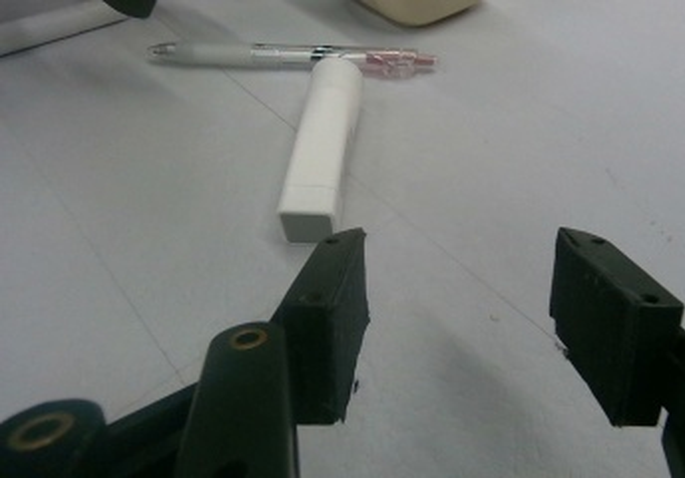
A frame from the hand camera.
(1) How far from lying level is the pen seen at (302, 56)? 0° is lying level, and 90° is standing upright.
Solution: 0°
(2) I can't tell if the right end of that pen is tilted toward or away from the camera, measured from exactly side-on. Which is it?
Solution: toward
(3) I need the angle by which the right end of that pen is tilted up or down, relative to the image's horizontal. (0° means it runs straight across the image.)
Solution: down by 2°
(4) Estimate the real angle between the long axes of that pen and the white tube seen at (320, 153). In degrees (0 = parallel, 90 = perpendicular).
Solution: 86°
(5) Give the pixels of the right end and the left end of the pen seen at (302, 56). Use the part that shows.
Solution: (435, 60) and (148, 52)
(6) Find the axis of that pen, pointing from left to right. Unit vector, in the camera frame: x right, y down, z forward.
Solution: [0.99, 0.00, -0.11]
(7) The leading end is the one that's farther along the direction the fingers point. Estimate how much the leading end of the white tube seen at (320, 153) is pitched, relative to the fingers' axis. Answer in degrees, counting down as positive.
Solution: -37
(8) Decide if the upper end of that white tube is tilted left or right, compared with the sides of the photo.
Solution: right
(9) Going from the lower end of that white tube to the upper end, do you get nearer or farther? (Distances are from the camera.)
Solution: farther
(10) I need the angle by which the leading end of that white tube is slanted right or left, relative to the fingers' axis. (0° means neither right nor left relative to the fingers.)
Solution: right by 2°
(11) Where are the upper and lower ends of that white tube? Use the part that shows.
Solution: (342, 59) and (299, 244)
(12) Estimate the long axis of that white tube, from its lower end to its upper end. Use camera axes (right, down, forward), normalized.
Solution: [0.13, -0.81, 0.57]
